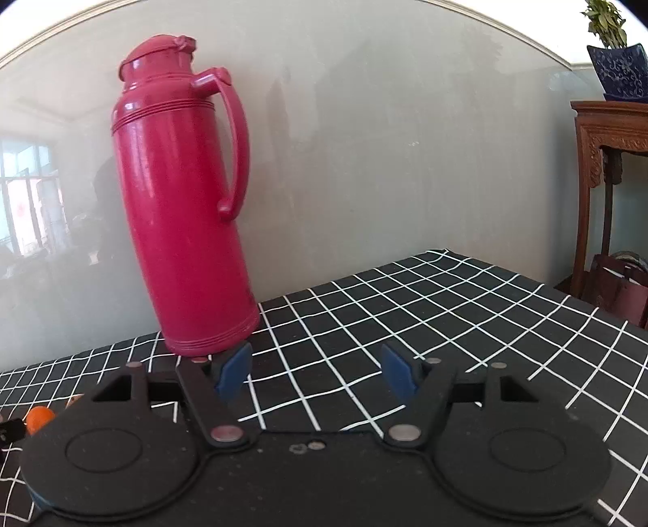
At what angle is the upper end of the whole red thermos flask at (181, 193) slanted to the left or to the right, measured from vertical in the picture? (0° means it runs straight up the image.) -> to the left by 9 deg
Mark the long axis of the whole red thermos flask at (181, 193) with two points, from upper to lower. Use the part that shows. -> (167, 33) and (219, 352)
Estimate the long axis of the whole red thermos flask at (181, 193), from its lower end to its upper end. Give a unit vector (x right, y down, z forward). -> x=-0.13, y=-0.96, z=-0.27
